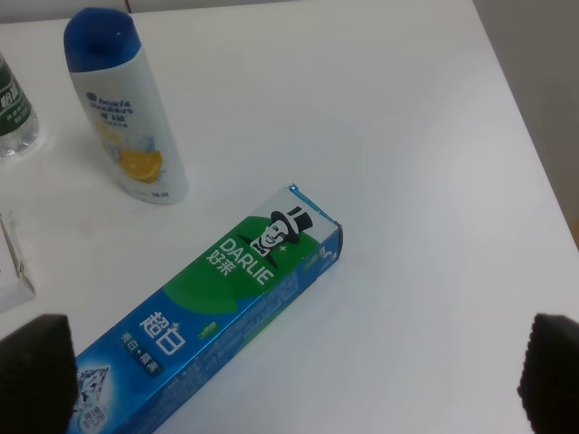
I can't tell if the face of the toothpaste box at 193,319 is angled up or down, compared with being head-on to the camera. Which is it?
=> up
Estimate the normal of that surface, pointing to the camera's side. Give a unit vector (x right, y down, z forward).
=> x=-0.04, y=-0.58, z=-0.81
